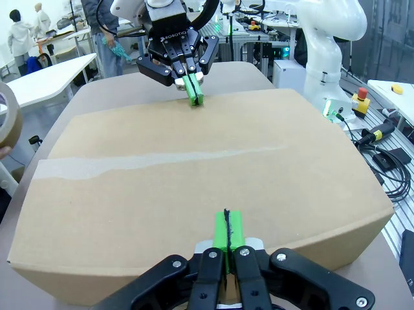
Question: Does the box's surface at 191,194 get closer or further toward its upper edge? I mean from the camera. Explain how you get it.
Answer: Normal (right, down, forward): x=-0.06, y=-0.76, z=-0.64
Result: Further

